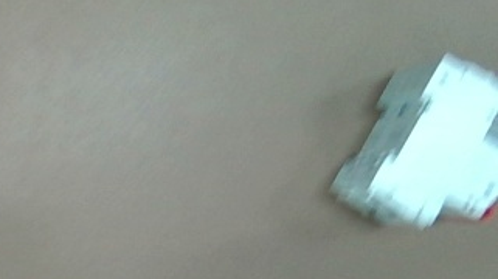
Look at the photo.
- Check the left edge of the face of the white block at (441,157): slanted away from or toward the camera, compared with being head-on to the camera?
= toward
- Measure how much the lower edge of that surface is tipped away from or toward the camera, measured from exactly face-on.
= 0 degrees
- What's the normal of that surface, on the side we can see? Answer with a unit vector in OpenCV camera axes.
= (0.43, -0.06, -0.90)
